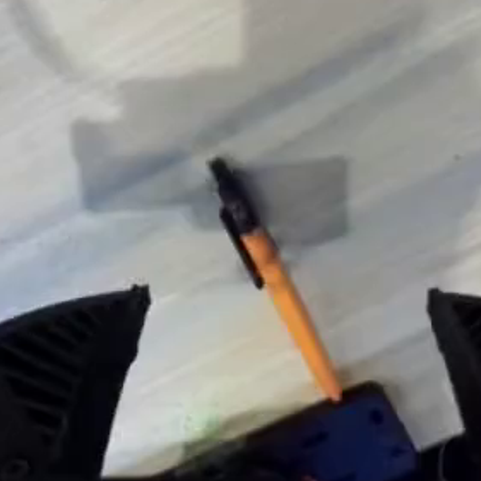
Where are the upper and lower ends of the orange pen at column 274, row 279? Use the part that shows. column 211, row 161 and column 339, row 399
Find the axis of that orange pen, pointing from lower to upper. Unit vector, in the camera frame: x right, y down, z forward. x=-0.42, y=-0.76, z=-0.49
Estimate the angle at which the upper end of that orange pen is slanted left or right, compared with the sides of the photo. left by 28 degrees
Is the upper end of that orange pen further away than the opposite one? nope
